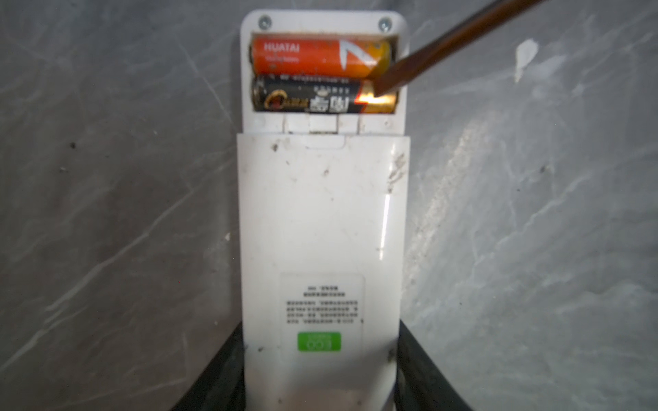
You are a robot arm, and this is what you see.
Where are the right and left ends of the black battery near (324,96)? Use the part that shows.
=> (396,103) and (251,89)
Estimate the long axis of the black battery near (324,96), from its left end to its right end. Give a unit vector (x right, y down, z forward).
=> x=1.00, y=0.08, z=0.06
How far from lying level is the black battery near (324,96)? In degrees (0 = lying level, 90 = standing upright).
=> 2 degrees.
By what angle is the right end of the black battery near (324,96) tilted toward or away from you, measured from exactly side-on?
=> 0 degrees.
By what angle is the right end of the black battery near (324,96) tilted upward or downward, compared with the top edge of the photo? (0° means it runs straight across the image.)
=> Downward by 5 degrees.
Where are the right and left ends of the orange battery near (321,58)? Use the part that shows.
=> (391,62) and (251,53)
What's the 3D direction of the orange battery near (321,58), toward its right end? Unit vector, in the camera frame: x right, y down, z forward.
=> x=1.00, y=0.04, z=0.05
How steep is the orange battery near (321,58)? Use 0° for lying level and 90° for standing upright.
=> 2 degrees.
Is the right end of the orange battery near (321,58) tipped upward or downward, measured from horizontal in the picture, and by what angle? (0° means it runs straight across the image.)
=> Downward by 3 degrees.
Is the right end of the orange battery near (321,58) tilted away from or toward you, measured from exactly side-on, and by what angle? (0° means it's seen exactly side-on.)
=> 0 degrees.
